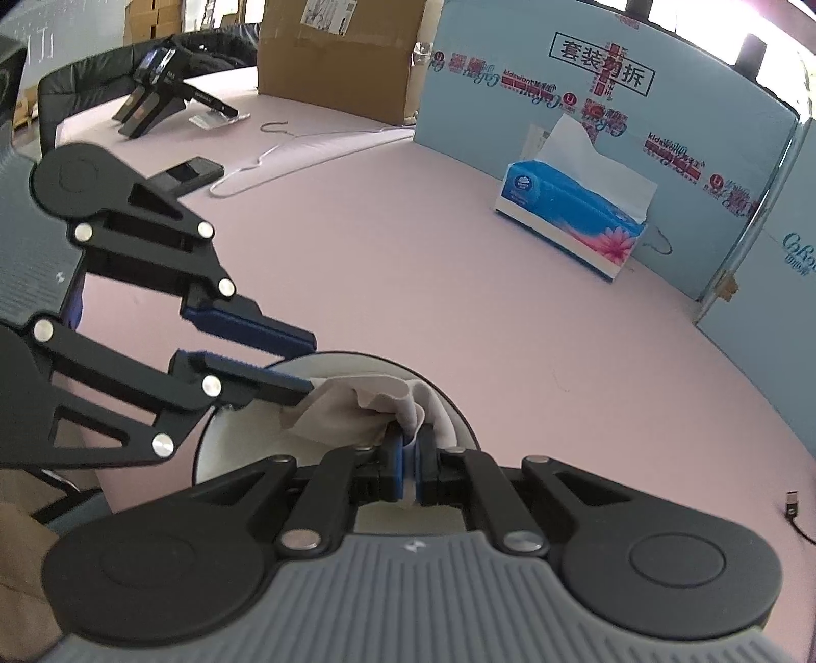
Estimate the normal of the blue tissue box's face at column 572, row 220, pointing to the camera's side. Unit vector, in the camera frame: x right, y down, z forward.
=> [-0.63, 0.44, -0.64]
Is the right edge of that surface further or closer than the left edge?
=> Closer.
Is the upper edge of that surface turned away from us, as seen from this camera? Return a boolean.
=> False
